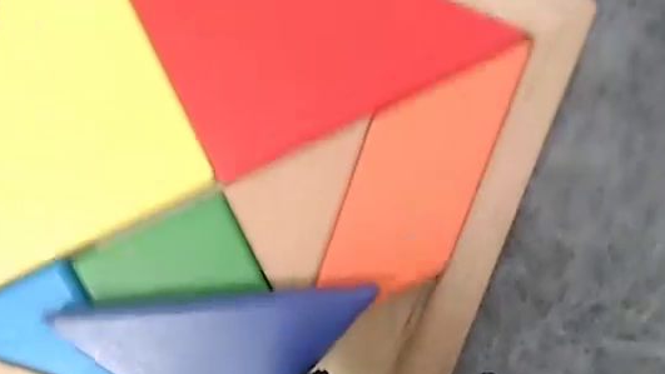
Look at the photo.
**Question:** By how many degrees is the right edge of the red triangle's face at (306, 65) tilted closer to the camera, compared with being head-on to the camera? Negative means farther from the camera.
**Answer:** 5

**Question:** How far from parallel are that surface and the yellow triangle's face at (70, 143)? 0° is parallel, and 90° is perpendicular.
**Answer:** 1°

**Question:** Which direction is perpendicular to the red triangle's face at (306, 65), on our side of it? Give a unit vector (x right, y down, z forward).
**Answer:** x=-0.04, y=-0.04, z=-1.00

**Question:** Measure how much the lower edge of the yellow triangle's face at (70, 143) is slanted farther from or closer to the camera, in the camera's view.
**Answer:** 5° closer

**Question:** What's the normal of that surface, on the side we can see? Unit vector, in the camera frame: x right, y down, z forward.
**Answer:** x=-0.06, y=-0.03, z=-1.00

